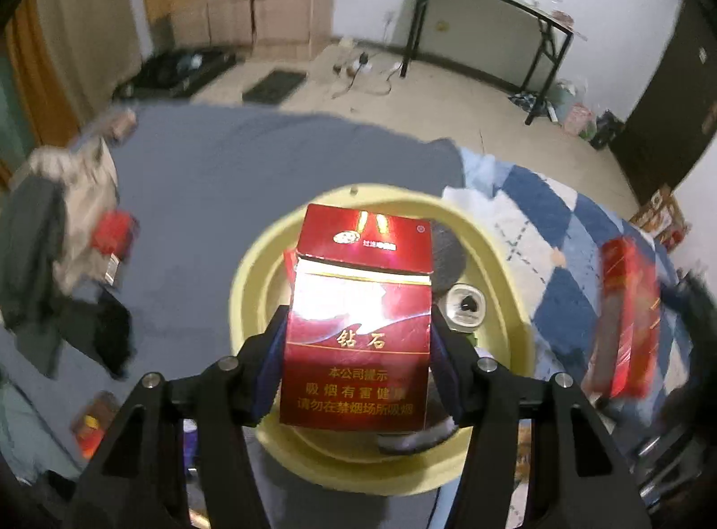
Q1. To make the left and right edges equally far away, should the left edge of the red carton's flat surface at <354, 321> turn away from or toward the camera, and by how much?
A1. turn it 5 deg away from the camera

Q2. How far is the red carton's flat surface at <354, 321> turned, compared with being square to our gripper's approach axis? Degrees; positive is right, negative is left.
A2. 5

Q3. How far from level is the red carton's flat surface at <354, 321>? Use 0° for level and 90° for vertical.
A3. 8 deg

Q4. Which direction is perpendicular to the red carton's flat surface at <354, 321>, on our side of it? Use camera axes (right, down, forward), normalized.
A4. x=0.10, y=-0.24, z=-0.97

